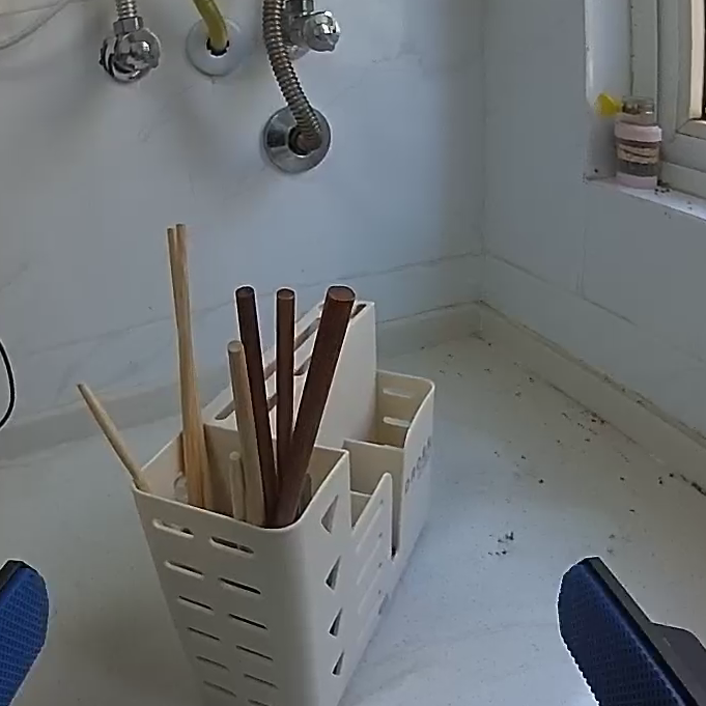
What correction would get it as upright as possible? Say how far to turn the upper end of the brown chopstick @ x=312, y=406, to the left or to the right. Turn it 15 degrees to the left.
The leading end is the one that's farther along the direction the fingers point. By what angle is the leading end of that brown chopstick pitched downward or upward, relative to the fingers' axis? 62 degrees downward.
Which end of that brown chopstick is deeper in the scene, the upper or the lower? The lower end.
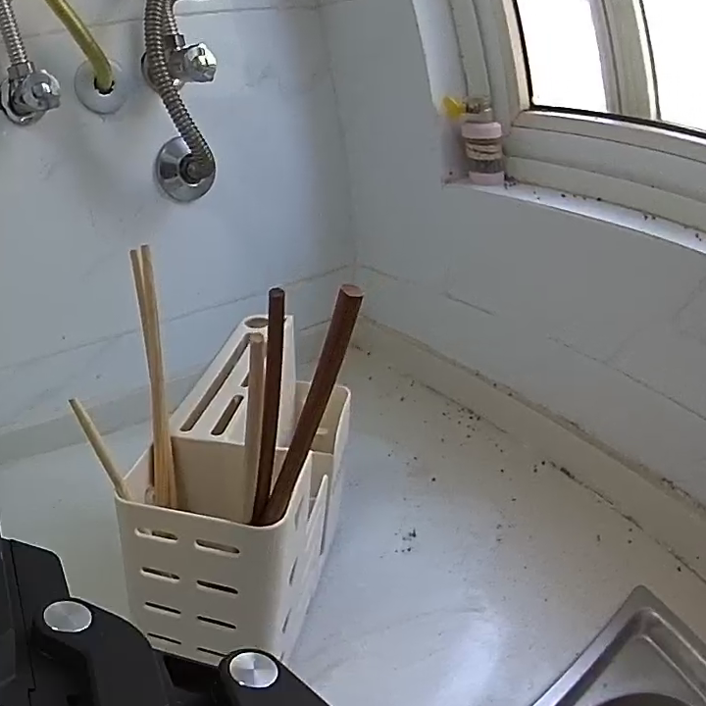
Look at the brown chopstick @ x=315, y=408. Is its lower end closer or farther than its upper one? Farther.
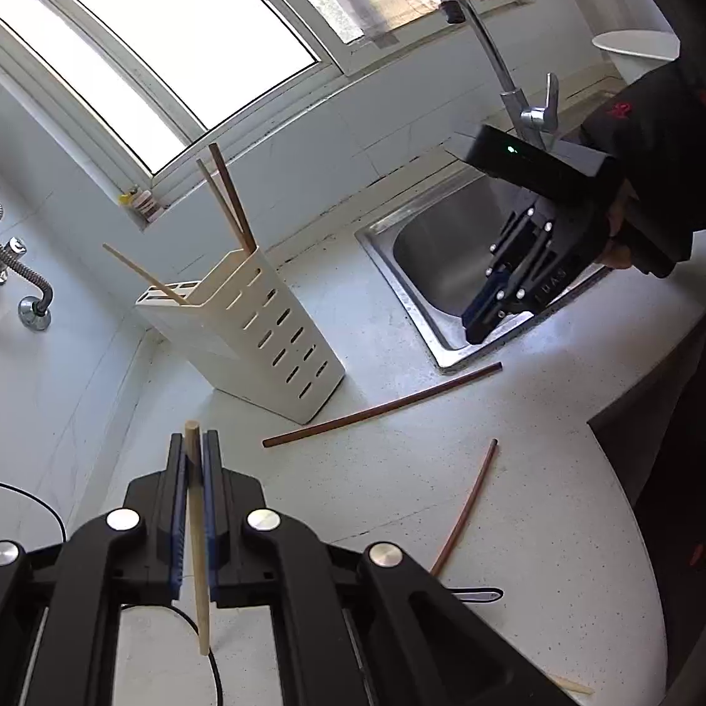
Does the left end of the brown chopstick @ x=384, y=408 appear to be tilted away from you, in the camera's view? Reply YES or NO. YES
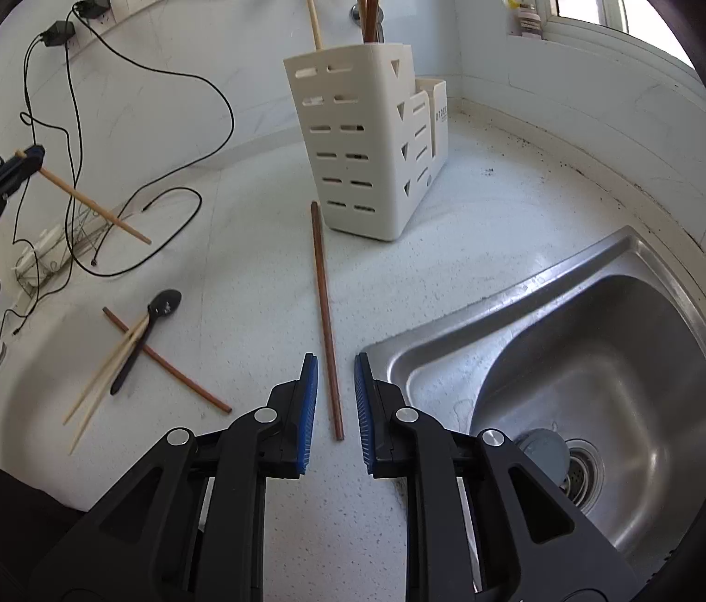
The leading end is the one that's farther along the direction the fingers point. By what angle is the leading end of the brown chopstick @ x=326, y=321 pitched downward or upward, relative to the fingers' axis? 32 degrees upward.
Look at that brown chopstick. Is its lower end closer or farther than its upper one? Closer.
